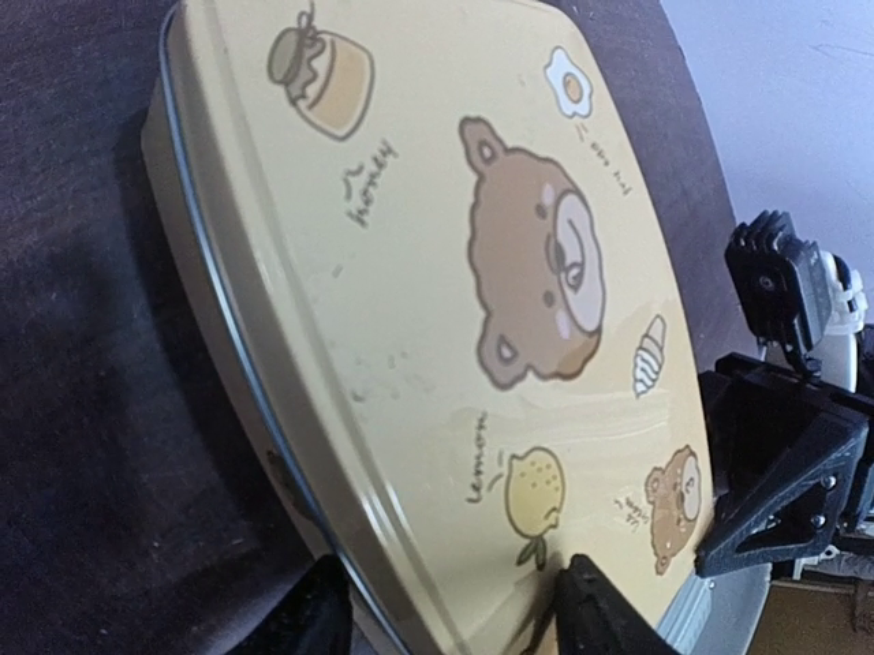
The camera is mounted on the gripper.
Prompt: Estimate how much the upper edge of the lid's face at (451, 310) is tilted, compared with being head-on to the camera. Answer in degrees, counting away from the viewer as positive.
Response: 9

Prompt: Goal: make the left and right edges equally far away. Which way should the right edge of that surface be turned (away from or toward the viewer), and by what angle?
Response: turn it toward the viewer by 37°

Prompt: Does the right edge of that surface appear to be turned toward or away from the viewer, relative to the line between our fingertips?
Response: away

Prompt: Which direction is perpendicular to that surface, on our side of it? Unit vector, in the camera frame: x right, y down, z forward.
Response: (0.57, -0.10, -0.82)

